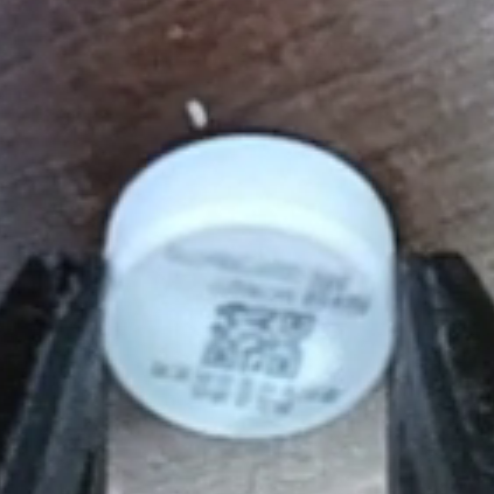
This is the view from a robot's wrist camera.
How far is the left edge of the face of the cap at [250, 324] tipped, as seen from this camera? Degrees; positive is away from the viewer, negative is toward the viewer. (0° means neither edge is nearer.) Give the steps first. Normal (right, down, forward): [-0.03, 0.52, -0.86]
Result: 2
